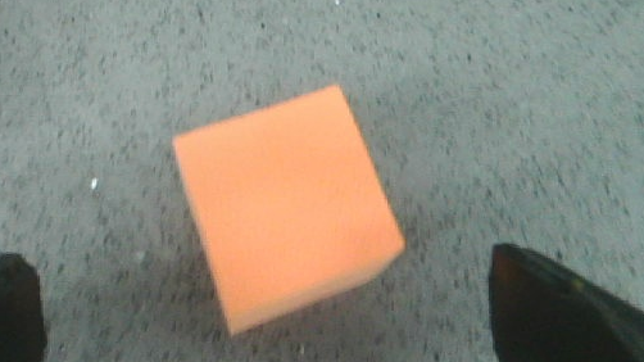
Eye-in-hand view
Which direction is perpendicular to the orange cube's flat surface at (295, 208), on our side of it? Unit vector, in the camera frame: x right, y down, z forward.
[0.12, -0.29, -0.95]
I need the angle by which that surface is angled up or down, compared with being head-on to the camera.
Up by 14 deg.
